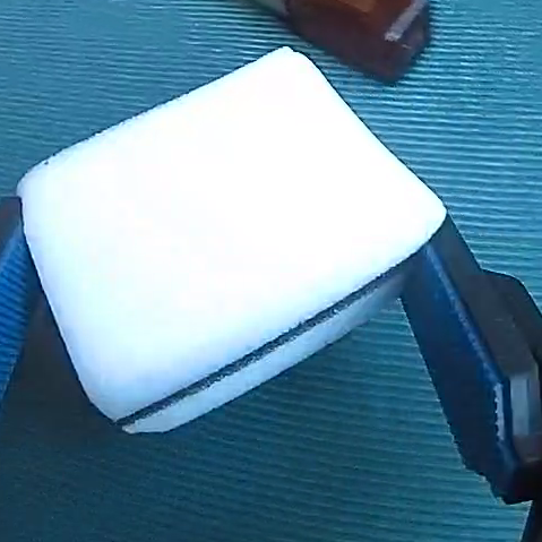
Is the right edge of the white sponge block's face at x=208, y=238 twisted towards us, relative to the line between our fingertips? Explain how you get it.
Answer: Normal (right, down, forward): [-0.09, -0.44, -0.90]
Line between the fingertips: [1.00, -0.01, 0.08]
Result: yes
